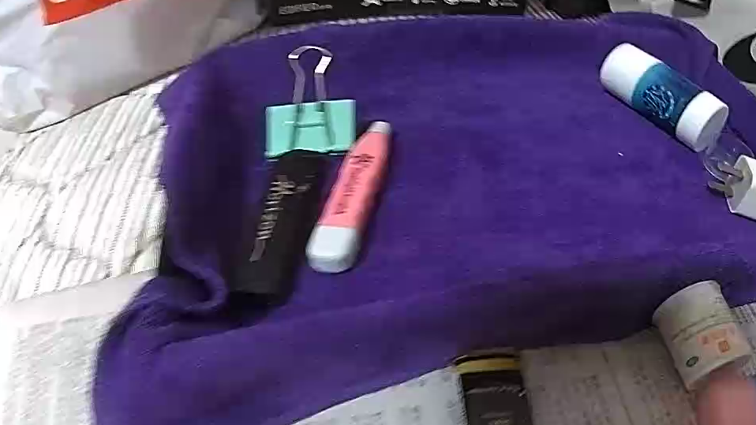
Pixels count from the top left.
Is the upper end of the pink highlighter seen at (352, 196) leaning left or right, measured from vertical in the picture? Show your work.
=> Ends: upper (383, 121); lower (324, 273)
Result: Right.
